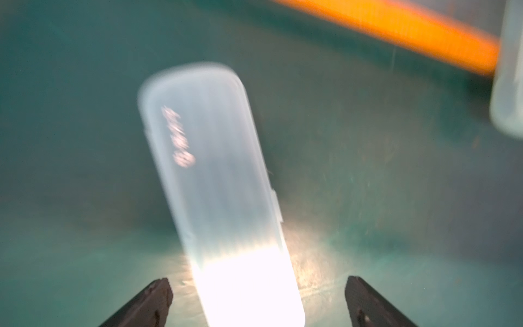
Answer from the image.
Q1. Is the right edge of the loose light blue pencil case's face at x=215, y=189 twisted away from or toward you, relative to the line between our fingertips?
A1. Away

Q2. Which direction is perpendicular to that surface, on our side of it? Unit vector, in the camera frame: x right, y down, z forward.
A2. [0.21, -0.01, -0.98]

